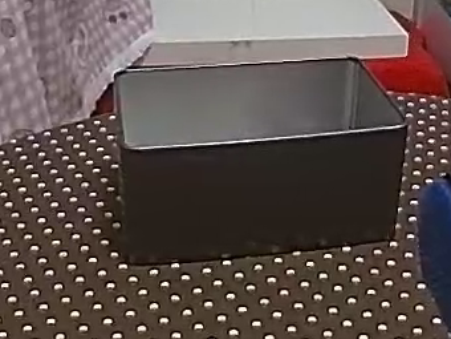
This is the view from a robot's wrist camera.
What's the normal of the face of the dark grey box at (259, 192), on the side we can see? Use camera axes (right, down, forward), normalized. (0.17, 0.48, -0.86)
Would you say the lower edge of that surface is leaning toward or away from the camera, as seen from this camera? Away from the camera
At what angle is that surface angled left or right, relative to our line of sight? 13° right
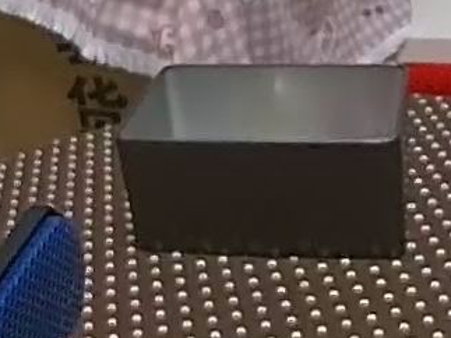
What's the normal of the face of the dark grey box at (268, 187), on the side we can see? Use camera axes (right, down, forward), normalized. (-0.22, 0.48, -0.85)
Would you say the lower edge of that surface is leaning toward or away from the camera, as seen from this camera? Away from the camera
